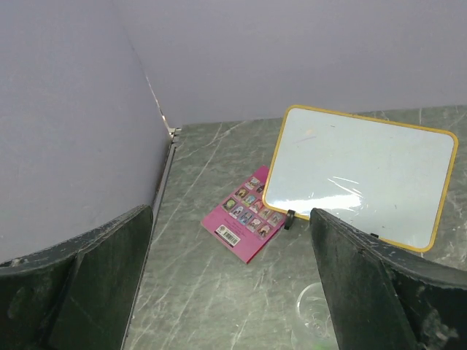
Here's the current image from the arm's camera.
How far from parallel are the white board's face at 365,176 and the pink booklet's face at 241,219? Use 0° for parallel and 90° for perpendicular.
31 degrees
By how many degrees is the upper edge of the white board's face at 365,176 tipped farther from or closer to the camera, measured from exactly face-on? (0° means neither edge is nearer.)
7 degrees farther
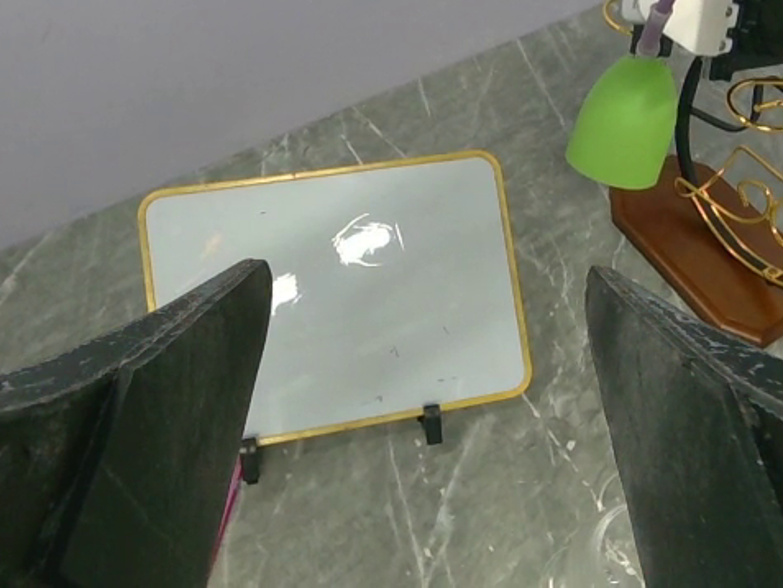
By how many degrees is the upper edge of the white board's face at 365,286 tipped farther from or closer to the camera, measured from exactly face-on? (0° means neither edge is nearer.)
2 degrees closer
